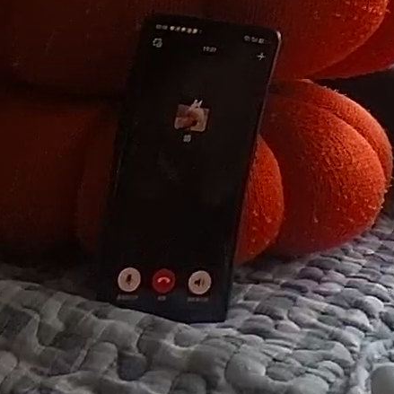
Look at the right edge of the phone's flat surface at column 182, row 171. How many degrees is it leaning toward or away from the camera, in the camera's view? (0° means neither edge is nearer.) 3° away from the camera.
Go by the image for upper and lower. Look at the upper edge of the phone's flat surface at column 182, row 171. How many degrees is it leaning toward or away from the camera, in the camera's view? 2° toward the camera.
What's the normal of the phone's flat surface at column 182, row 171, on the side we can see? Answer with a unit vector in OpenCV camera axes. (0.08, 0.07, -0.99)
